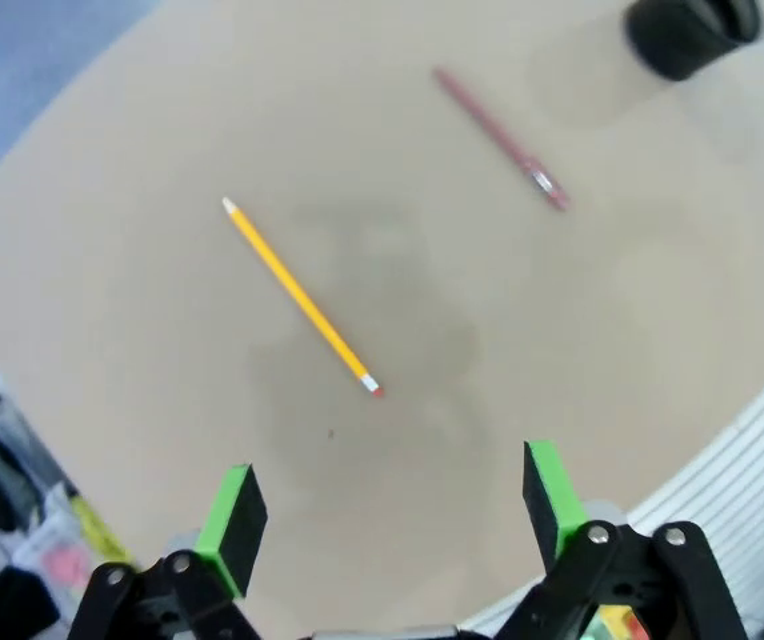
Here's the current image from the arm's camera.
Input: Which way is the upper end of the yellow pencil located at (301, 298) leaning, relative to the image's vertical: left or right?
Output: left
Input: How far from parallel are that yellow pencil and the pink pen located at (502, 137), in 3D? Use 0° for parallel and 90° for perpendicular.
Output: 6°
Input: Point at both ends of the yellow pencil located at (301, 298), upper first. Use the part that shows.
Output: (223, 198) and (380, 396)
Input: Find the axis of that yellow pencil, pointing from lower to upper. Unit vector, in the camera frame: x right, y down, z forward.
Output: (-0.62, -0.78, -0.08)
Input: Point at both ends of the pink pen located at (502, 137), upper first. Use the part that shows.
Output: (434, 70) and (566, 207)
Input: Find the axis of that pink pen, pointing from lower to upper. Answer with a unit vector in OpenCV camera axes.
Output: (-0.70, -0.71, -0.07)
